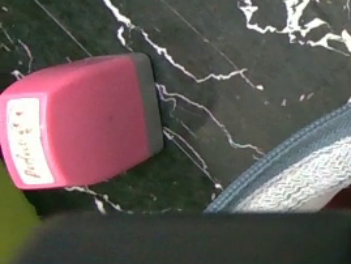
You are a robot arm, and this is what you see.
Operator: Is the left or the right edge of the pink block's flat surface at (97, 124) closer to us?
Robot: the left edge
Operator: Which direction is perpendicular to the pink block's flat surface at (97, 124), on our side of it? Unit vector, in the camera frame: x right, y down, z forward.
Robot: x=0.81, y=-0.03, z=-0.58
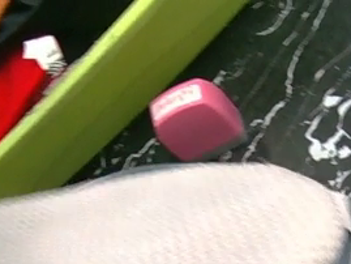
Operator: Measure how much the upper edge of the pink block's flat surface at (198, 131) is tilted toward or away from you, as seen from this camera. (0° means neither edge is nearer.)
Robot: toward me by 51°
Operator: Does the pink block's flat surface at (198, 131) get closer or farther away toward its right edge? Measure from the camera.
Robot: farther away
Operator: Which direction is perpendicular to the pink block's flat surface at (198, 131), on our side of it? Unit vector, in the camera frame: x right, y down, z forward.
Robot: x=0.15, y=0.77, z=-0.62
